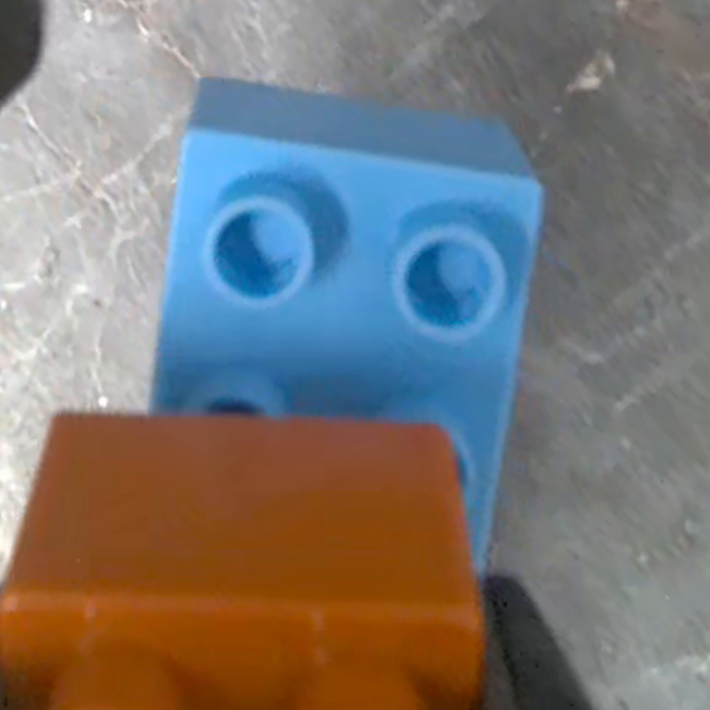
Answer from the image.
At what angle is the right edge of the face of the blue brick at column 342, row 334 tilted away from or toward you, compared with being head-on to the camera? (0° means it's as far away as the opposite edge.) 5° away
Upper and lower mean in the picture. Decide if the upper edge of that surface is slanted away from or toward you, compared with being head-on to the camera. toward
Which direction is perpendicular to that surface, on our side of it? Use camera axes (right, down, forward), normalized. (0.09, 0.34, -0.94)
